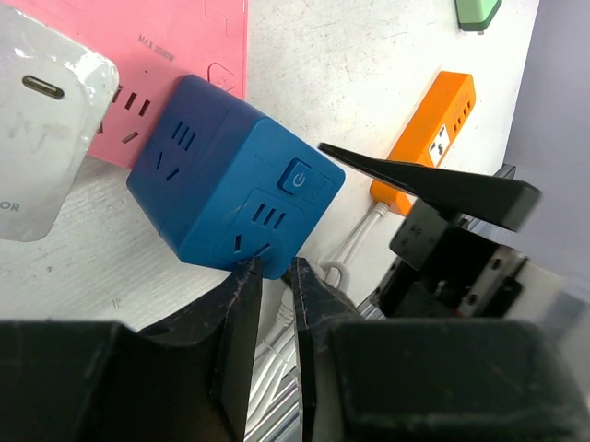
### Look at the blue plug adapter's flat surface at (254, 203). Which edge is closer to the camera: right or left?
Left.

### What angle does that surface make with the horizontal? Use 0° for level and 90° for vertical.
10 degrees.

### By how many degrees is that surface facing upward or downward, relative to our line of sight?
27 degrees down.

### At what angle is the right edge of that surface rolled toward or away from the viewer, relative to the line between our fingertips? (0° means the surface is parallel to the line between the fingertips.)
33 degrees away.

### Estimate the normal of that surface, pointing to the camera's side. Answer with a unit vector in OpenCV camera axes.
x=0.55, y=0.44, z=-0.71

